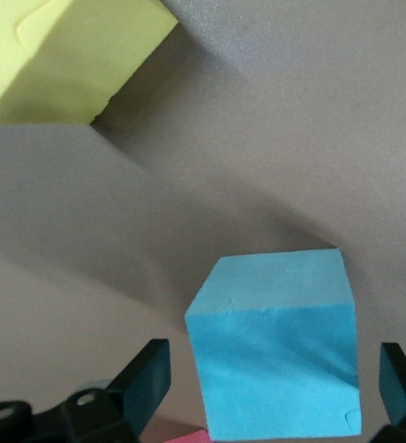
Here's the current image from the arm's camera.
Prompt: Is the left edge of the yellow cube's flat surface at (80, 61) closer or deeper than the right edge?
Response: Closer.

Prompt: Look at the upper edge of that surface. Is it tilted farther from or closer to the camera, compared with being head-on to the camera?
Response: Closer.

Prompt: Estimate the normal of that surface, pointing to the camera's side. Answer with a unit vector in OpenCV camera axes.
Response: [0.71, 0.71, 0.00]

